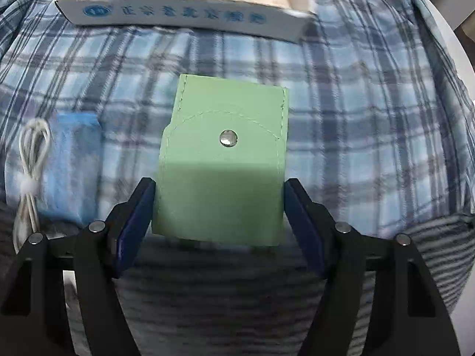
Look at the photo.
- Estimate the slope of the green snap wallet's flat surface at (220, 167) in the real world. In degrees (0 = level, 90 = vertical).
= 3 deg
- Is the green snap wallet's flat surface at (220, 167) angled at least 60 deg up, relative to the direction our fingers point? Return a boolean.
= False
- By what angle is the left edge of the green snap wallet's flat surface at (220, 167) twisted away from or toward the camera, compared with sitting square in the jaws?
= Toward by 1 deg
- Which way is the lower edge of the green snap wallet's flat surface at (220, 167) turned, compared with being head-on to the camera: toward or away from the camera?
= Toward
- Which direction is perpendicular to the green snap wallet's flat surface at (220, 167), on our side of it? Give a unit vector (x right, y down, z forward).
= [0.11, -0.13, -0.99]
